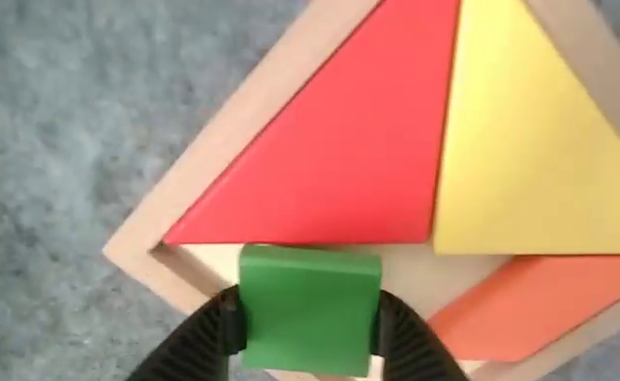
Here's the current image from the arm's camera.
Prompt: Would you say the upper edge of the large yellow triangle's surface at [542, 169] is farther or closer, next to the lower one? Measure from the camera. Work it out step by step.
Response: Normal (right, down, forward): [-0.07, 0.36, -0.93]
Result: closer

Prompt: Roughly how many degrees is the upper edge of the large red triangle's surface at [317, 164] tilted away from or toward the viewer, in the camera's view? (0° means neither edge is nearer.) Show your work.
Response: Normal (right, down, forward): [-0.03, 0.37, -0.93]
Result: 19 degrees toward the viewer

